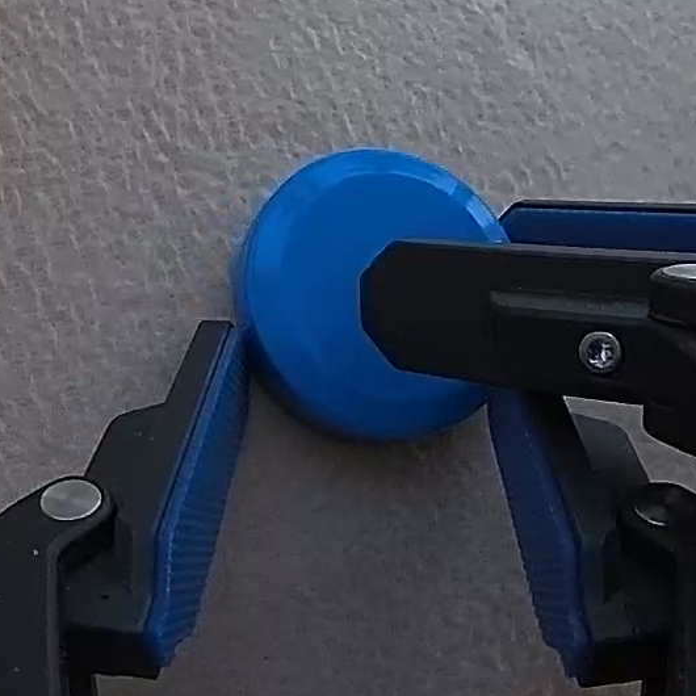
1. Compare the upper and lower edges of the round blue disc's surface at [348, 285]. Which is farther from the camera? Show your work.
Normal (right, down, forward): x=0.21, y=-0.10, z=-0.97
Result: The upper edge.
